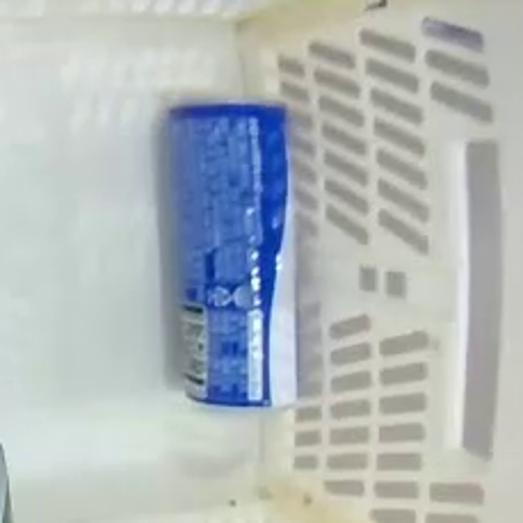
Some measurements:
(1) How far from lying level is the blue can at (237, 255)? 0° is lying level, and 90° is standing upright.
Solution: 0 degrees
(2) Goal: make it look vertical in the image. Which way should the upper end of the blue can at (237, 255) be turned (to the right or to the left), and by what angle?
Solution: turn it right by 5 degrees
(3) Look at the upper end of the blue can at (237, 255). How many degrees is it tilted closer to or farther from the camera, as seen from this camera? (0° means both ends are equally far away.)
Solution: closer by 5 degrees
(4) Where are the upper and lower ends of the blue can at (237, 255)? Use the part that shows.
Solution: (220, 104) and (245, 407)
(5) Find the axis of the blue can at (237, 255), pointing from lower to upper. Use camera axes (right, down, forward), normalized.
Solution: x=-0.05, y=-0.99, z=-0.10
